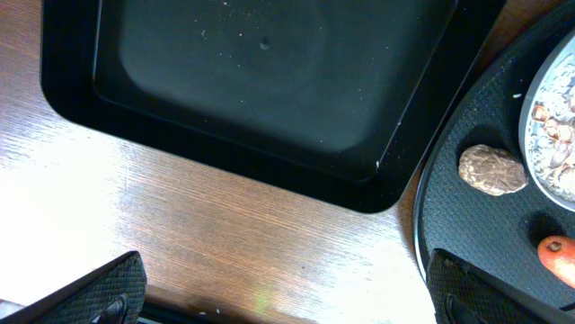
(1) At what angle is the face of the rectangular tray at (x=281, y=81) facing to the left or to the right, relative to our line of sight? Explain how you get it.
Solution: Normal (right, down, forward): x=-0.02, y=0.35, z=-0.94
Result: to the left by 2°
